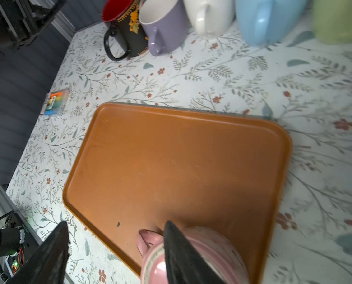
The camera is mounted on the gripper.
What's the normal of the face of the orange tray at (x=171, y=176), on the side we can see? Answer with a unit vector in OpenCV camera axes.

x=-0.27, y=-0.32, z=-0.91

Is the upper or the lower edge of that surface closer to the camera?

The lower edge

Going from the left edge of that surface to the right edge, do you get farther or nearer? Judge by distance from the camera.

Nearer

